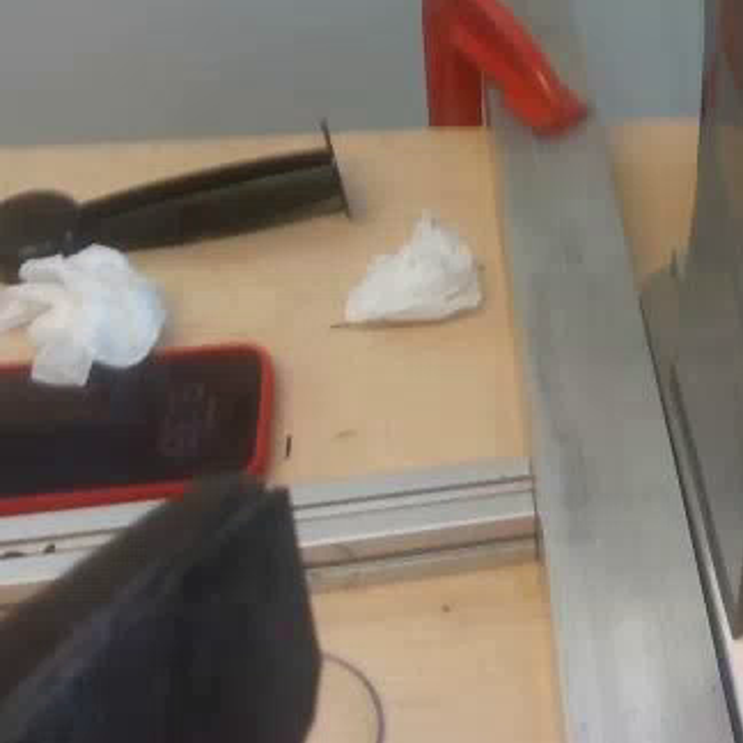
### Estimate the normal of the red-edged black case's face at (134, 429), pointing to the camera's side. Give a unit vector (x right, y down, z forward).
(-0.10, -0.67, -0.74)

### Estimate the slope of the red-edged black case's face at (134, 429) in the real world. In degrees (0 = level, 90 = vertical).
1 deg

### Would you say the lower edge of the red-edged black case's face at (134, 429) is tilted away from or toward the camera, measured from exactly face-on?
toward

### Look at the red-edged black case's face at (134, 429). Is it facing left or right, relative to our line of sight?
left

